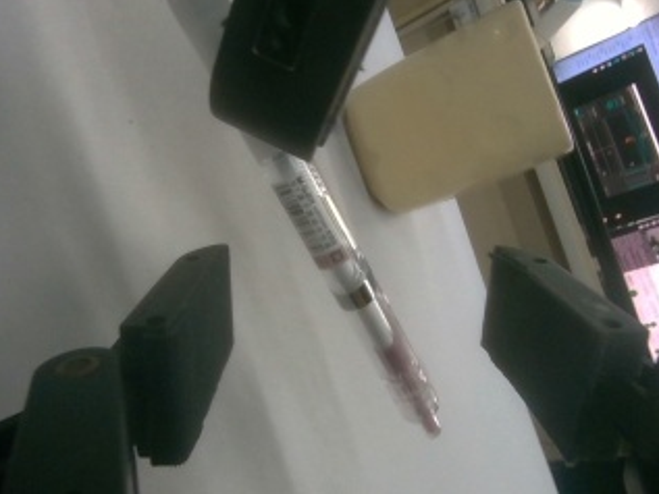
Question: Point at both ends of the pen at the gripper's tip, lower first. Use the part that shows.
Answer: (440, 432) and (276, 152)

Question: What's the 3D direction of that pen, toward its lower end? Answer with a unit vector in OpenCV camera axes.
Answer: [0.46, 0.78, 0.43]

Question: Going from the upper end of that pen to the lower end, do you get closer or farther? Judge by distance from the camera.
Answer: farther

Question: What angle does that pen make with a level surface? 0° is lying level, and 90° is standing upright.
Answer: 3°

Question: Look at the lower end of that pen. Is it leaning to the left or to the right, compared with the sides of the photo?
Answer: to the right

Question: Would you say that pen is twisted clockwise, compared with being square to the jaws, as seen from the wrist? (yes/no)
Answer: no

